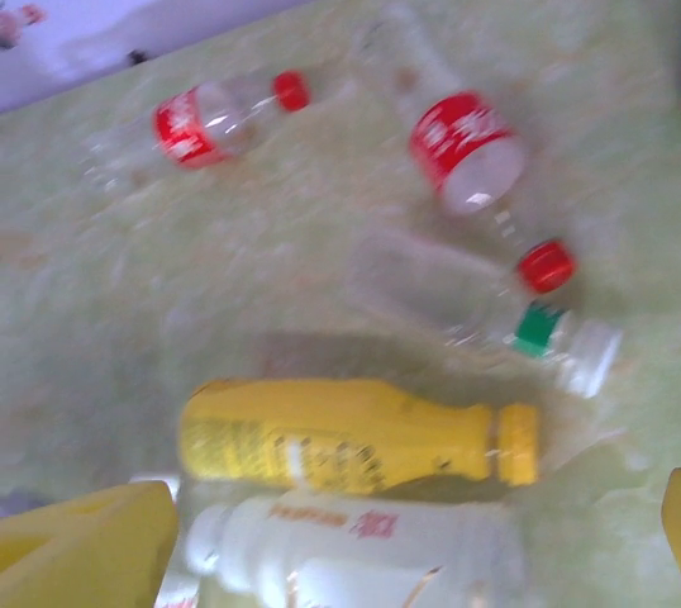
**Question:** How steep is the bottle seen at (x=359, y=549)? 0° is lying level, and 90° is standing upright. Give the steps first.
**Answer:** Ends: right (x=524, y=553); left (x=186, y=544)
Axis, left to right (right, down, forward): x=0.87, y=-0.15, z=-0.47
Up: x=-0.49, y=-0.26, z=-0.83
Result: 0°

